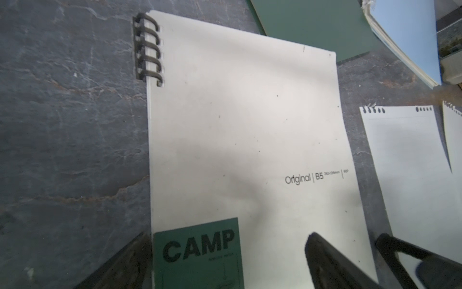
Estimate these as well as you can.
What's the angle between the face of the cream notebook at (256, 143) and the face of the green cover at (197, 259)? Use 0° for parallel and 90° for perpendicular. 4°
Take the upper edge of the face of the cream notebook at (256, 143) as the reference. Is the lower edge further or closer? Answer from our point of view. closer
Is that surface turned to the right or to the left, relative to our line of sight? right
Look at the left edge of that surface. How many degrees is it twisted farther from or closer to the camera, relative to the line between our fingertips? 20° closer
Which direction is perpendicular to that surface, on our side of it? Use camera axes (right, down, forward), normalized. (0.35, -0.20, -0.92)
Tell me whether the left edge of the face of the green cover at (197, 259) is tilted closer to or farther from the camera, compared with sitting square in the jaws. closer
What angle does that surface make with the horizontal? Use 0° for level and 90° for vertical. 5°
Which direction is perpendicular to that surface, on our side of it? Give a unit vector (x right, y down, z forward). (0.29, -0.25, -0.92)
